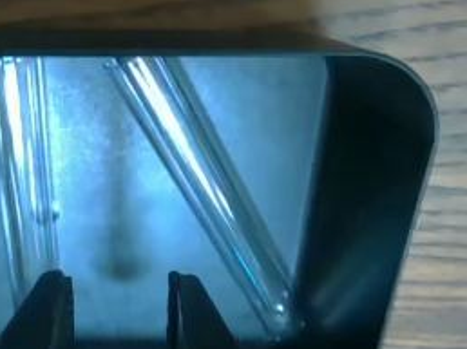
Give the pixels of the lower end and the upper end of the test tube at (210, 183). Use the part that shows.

(293, 331) and (133, 46)

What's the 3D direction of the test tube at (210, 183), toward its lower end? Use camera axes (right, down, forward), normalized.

x=0.41, y=0.77, z=0.49

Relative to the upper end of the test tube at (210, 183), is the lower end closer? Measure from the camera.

no

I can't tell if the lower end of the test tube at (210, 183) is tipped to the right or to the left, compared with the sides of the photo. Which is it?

right

